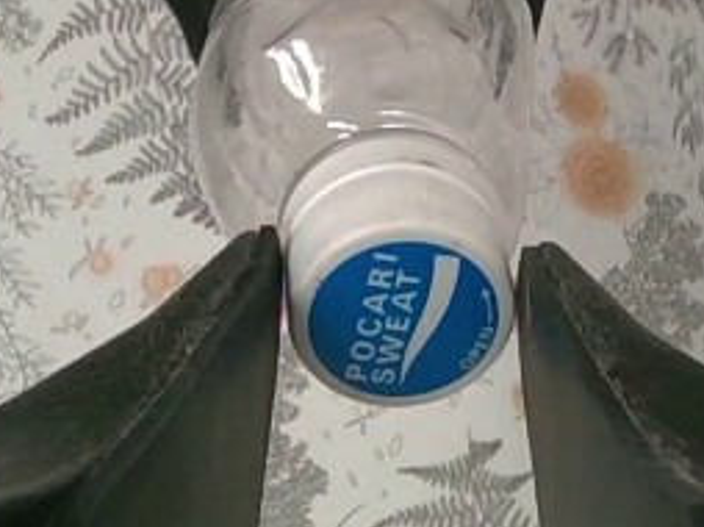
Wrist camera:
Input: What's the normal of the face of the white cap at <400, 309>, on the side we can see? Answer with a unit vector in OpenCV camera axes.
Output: [0.03, 0.52, -0.85]
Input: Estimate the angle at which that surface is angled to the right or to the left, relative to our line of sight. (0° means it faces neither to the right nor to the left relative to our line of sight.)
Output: to the right by 5°
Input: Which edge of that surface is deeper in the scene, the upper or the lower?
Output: the lower edge
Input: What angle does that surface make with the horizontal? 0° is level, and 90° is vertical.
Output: 46°
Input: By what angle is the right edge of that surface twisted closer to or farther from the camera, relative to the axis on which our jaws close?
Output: farther from the camera by 5°
